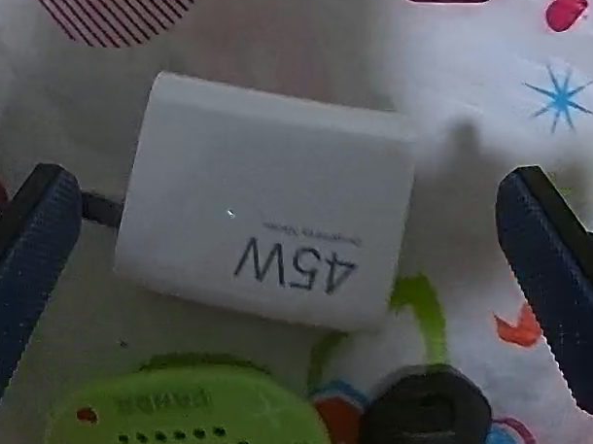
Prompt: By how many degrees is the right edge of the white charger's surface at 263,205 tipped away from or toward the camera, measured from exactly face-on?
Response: 5° toward

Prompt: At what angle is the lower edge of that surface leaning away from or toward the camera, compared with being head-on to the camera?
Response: 0°

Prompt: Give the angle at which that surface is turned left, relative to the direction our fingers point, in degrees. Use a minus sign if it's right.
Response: 3

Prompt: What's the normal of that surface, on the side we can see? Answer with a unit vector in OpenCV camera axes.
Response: [-0.03, 0.04, -1.00]

